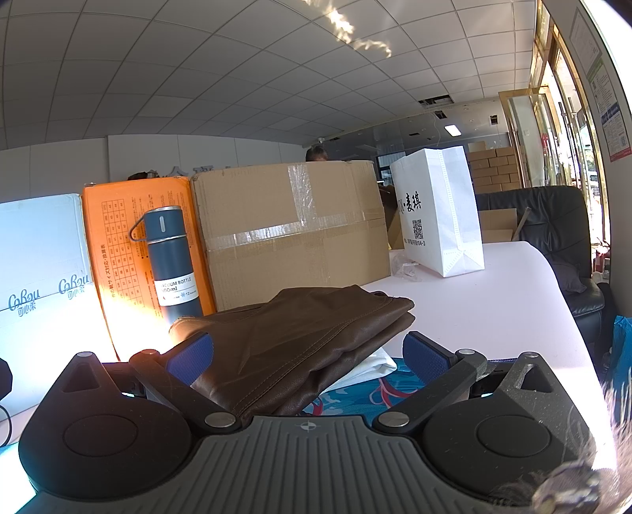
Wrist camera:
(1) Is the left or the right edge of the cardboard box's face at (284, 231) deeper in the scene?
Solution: The right edge.
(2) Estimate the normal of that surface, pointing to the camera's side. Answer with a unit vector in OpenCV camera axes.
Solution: x=0.51, y=0.01, z=-0.86
